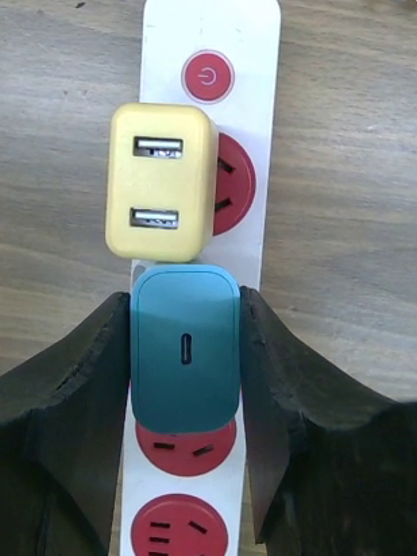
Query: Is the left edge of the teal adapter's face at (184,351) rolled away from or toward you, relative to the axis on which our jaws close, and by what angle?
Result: 2 deg toward me
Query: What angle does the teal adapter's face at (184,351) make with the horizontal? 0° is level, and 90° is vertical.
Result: 8 deg
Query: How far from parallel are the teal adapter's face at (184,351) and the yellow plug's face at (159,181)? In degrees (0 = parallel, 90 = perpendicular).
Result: 7 deg
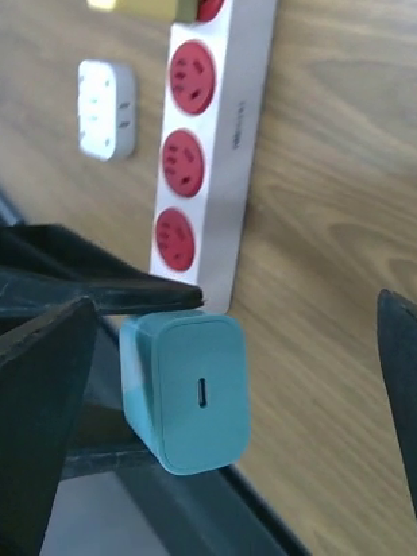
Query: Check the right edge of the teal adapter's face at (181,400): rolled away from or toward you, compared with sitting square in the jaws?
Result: away from me
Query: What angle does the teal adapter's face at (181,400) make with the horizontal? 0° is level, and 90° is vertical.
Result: 69 deg
